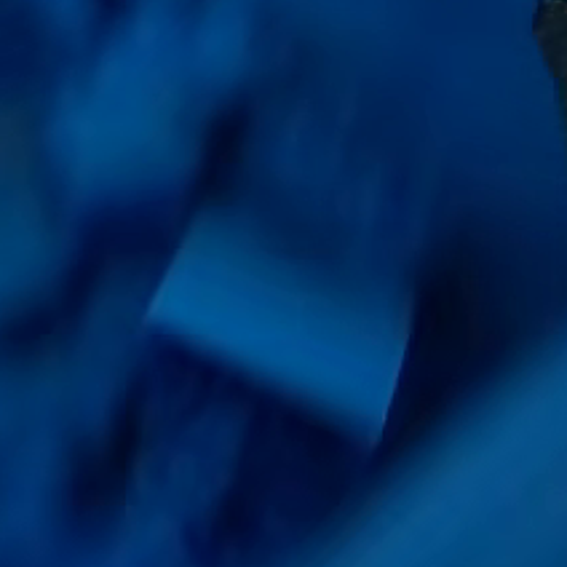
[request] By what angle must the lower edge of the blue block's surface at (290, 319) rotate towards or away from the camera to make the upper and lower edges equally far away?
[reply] turn it away from the camera by 27 degrees
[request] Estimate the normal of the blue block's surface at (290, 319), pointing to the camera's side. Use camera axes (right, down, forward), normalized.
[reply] (0.13, -0.47, -0.87)
